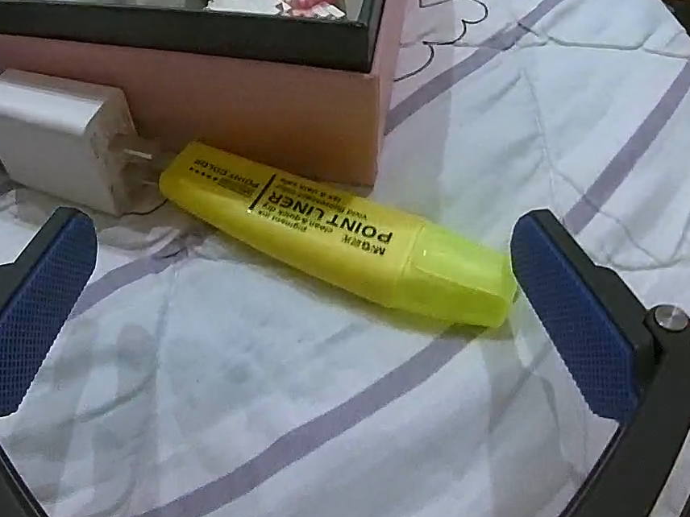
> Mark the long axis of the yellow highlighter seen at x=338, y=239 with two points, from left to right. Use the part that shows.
x=167, y=161 and x=514, y=304
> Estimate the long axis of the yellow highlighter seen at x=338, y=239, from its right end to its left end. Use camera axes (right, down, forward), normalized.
x=-0.89, y=-0.39, z=0.23
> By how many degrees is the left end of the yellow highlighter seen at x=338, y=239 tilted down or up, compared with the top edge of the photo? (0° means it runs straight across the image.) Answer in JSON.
{"direction": "up", "degrees": 22}
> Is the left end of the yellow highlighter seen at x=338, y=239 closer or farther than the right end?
farther
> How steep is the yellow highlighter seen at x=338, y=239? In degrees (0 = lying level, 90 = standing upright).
1 degree
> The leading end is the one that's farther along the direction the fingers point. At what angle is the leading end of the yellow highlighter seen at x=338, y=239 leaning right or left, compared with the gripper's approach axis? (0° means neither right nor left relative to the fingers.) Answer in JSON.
{"direction": "left", "degrees": 61}
